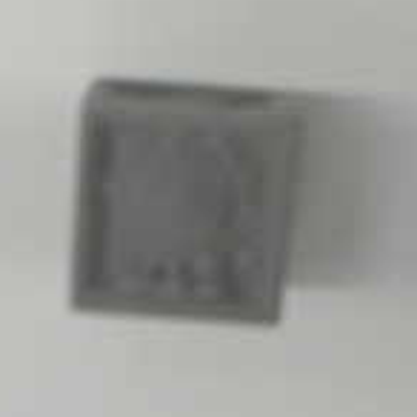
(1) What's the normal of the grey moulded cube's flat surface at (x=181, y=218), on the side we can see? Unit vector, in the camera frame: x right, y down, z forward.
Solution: x=0.01, y=0.15, z=-0.99
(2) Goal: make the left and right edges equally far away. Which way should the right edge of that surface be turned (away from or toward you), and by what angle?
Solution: 0°
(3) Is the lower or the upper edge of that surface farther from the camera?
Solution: lower
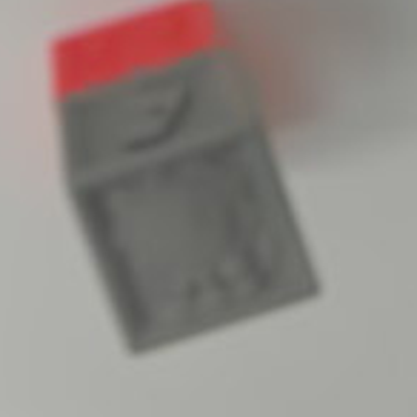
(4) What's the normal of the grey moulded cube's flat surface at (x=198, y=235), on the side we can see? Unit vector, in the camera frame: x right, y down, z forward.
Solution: x=0.11, y=0.38, z=-0.92
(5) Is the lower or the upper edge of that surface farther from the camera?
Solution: lower
